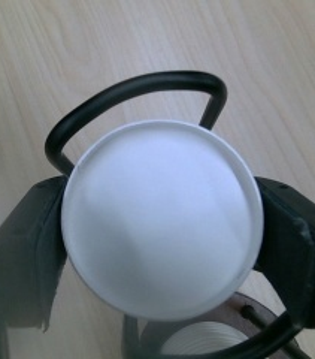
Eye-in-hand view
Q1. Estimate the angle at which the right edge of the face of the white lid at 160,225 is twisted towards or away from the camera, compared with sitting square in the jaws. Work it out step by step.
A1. Normal (right, down, forward): x=0.06, y=-0.16, z=-0.98
Line between the fingertips: x=1.00, y=0.01, z=0.09
Result: towards by 2 degrees

